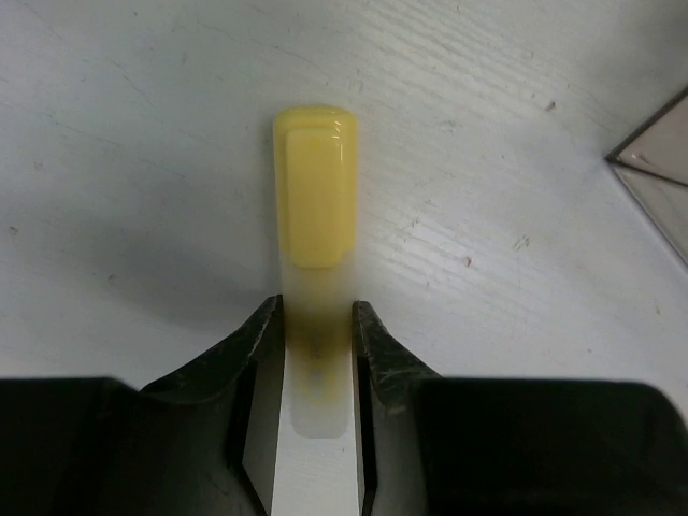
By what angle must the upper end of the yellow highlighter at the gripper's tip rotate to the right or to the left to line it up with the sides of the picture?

Turn it 3° right

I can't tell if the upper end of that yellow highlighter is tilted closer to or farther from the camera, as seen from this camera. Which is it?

Closer

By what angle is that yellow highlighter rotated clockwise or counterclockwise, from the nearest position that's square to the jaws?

1° CCW

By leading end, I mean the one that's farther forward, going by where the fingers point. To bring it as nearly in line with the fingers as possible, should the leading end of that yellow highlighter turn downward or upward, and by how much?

Turn it 65° down

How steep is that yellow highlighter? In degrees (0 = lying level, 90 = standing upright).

2°

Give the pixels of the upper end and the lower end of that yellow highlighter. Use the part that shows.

(x=310, y=105) and (x=327, y=437)

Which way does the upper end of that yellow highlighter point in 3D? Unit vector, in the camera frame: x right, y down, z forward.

[-0.02, -0.90, -0.43]

